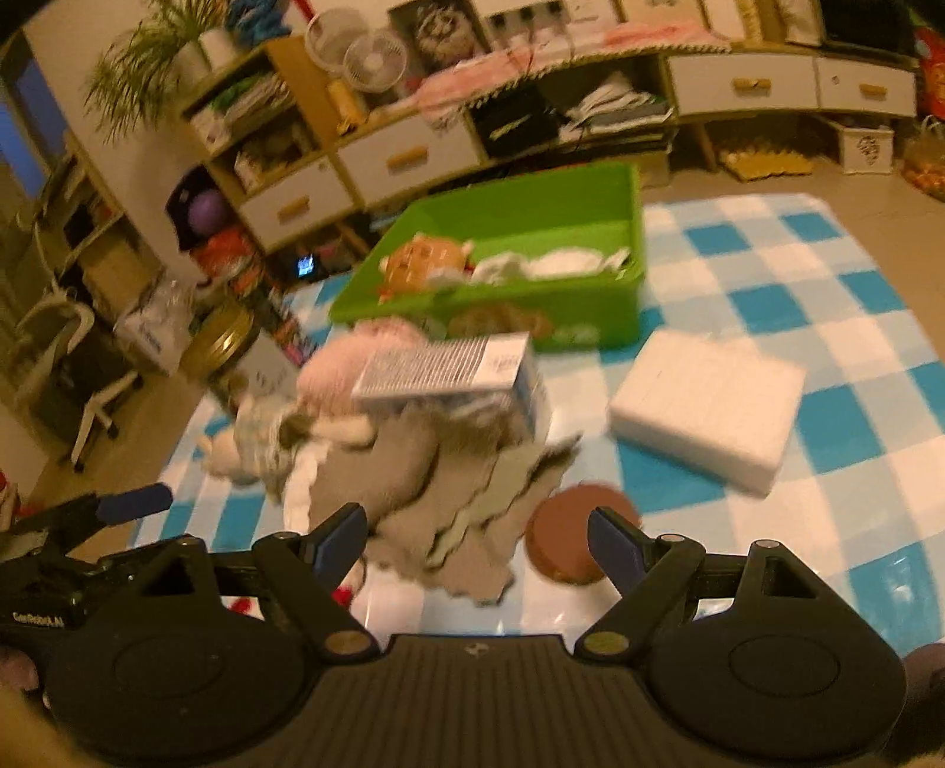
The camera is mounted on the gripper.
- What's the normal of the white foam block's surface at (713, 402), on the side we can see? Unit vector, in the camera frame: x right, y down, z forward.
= (-0.41, -0.65, -0.65)
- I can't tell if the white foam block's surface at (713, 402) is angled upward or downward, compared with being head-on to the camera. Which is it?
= upward
